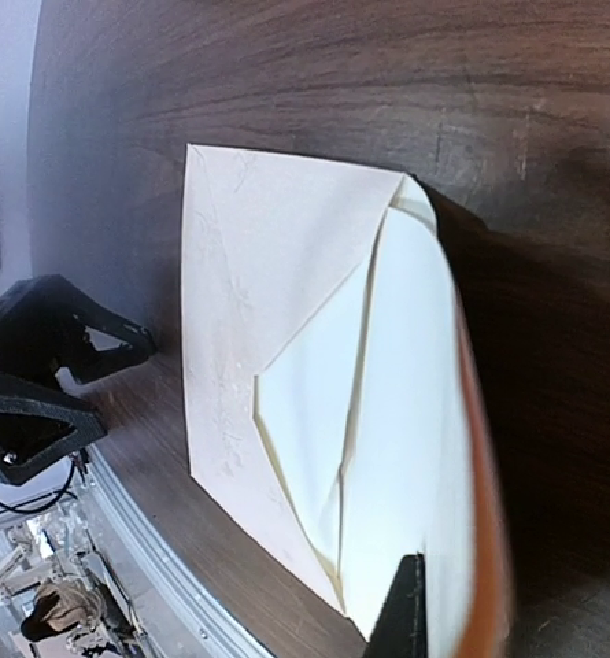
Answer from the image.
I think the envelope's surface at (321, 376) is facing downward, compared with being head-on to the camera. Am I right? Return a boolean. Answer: true
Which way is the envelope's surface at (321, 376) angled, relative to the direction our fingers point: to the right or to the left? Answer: left
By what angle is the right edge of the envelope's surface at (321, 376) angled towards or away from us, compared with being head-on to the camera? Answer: 52° towards
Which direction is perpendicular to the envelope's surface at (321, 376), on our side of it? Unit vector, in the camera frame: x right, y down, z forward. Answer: x=-0.79, y=0.19, z=-0.59
